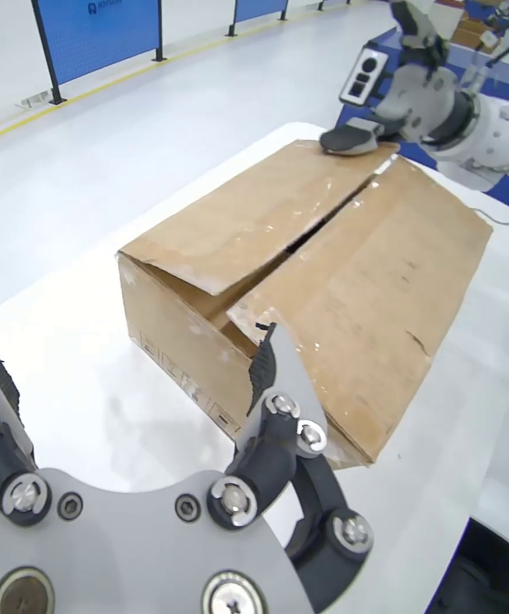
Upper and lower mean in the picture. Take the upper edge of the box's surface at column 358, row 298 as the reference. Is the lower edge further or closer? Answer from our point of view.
closer
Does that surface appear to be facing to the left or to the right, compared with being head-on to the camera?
to the right
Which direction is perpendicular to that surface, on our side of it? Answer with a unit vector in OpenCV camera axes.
x=0.36, y=-0.52, z=-0.78
